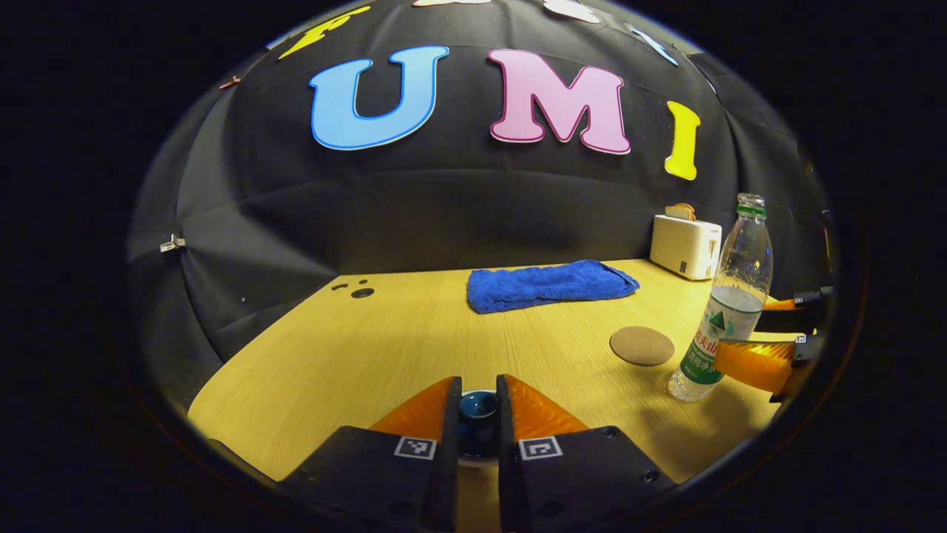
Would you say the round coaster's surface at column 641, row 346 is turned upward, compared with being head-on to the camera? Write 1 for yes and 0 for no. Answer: 1
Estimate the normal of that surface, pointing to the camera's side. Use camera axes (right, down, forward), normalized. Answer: [-0.05, -0.95, -0.31]
